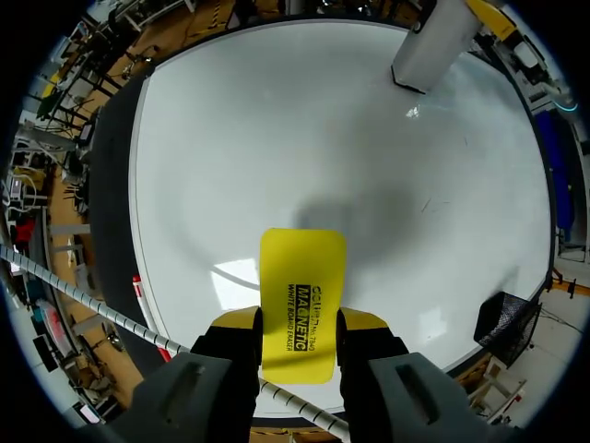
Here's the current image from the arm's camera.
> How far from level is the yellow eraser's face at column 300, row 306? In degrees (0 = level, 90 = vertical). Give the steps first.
Normal (right, down, forward): x=-0.01, y=-0.06, z=-1.00
Up: x=-0.04, y=-0.01, z=-1.00
Result: 3°
